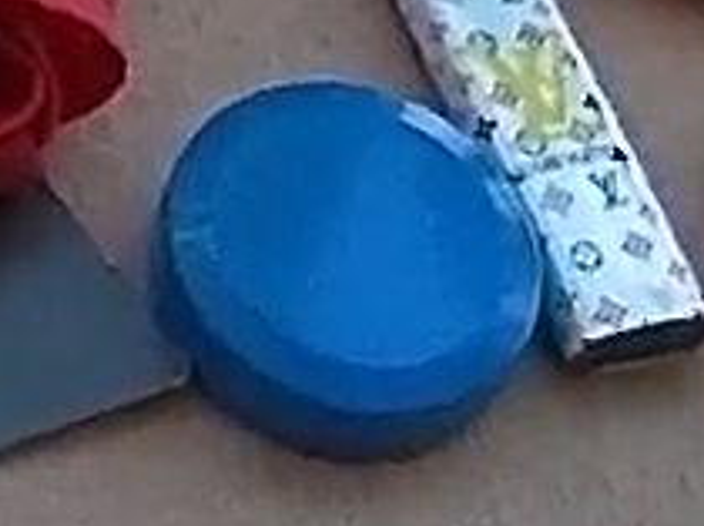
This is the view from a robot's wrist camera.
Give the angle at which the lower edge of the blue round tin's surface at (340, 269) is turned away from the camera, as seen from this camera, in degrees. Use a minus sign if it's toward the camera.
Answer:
-33
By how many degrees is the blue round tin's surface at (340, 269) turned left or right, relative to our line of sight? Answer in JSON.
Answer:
{"direction": "right", "degrees": 19}
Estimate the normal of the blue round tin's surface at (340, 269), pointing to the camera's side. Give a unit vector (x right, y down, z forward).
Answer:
[0.28, -0.53, -0.81]
